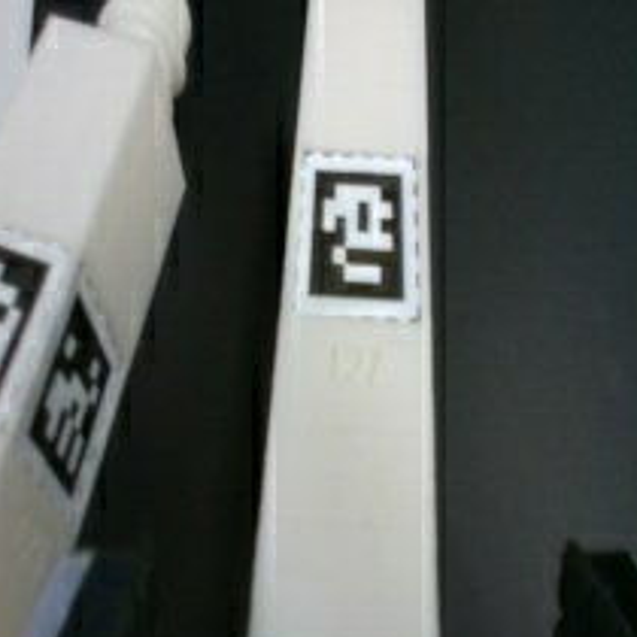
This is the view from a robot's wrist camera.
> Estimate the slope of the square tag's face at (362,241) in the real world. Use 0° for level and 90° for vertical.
1°
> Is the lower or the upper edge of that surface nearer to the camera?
The lower edge
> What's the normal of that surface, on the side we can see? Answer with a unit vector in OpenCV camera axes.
(-0.04, -0.57, -0.82)
